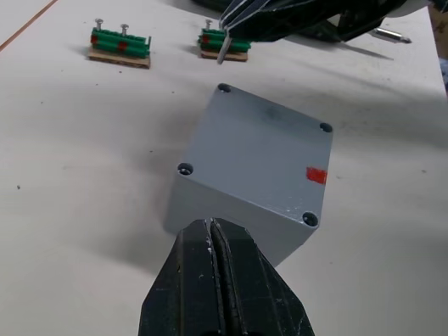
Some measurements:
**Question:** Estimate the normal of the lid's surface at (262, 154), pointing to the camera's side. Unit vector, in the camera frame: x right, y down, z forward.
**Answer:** [0.27, -0.63, -0.73]

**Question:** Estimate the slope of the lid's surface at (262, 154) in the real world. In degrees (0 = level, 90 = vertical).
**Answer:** 1 deg

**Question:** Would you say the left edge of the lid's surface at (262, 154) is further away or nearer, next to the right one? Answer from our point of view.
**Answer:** Nearer

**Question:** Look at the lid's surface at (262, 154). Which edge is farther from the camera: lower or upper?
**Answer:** Upper

